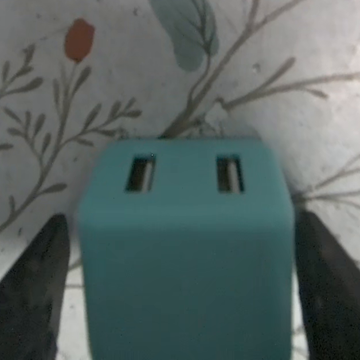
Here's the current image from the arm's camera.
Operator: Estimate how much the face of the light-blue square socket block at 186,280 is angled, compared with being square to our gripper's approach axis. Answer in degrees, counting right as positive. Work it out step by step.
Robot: Normal (right, down, forward): x=-0.06, y=0.53, z=-0.84
Fingers: x=-0.01, y=-0.75, z=0.67
Result: -4
